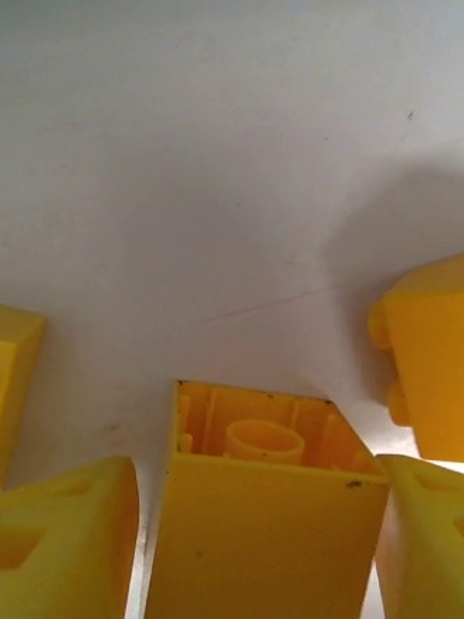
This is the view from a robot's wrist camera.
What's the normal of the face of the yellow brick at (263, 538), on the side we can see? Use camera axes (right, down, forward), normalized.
[0.09, 0.21, -0.97]
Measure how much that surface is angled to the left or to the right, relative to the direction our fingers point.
right by 7°
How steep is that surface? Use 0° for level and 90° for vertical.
0°
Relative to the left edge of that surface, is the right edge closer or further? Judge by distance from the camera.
further
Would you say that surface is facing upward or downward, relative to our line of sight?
down
